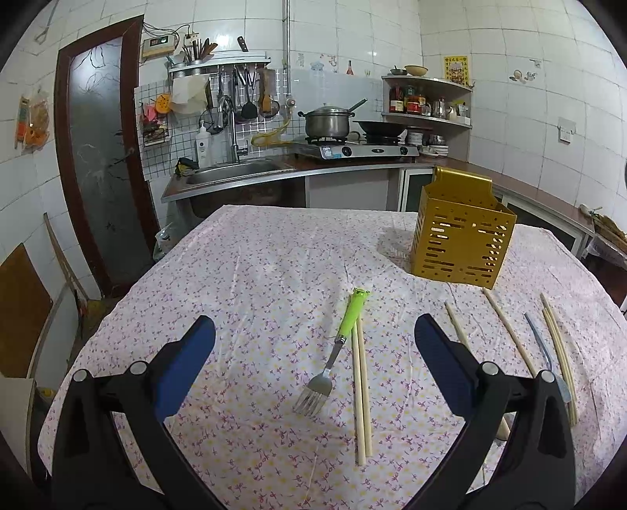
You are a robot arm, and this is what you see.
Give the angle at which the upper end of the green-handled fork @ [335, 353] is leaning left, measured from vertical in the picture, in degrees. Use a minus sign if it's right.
-24
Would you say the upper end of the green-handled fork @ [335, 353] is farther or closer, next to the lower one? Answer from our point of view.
farther
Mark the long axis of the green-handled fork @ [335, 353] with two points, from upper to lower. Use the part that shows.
[362, 288] and [304, 415]
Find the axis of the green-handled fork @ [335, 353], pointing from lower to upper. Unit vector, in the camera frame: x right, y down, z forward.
(0.40, -0.56, 0.72)
